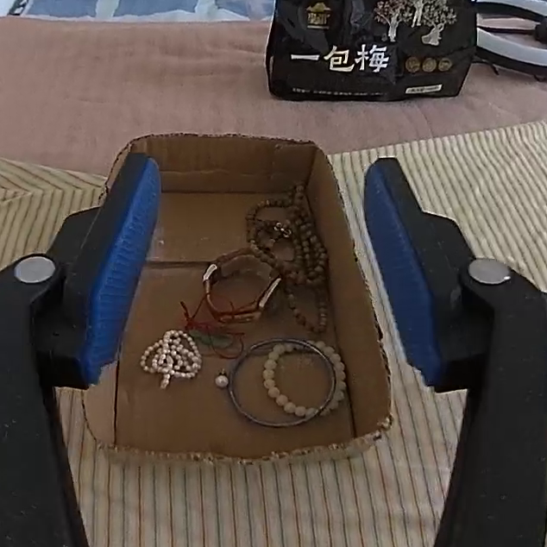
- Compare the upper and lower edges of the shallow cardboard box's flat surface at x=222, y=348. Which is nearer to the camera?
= the lower edge
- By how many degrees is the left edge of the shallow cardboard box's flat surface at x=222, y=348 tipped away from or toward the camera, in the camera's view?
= 1 degree toward the camera
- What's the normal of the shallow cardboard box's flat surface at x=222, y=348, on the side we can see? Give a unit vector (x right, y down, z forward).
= (0.08, -0.55, -0.83)
